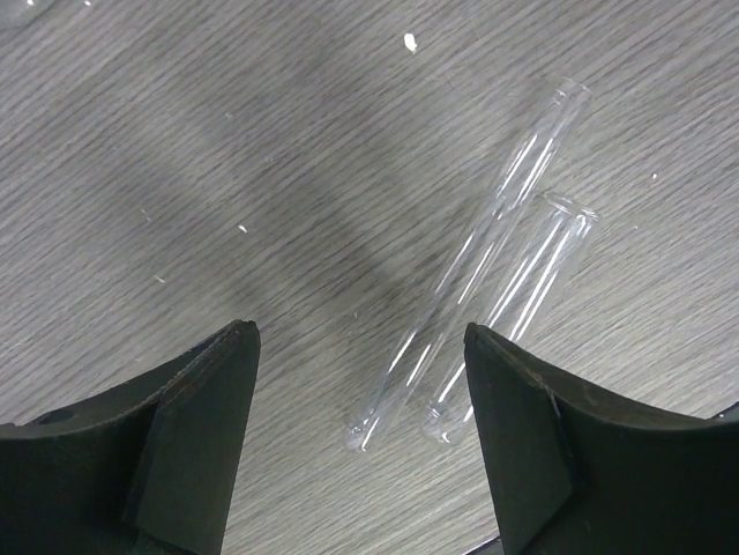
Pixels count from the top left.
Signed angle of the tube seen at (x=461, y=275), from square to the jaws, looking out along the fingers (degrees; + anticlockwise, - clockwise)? -33
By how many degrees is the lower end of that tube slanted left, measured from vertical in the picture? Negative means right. 31
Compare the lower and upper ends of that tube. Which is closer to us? Upper
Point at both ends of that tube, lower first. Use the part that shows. (x=354, y=451) and (x=576, y=82)
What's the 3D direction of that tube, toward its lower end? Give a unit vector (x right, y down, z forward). (-0.47, 0.85, 0.22)
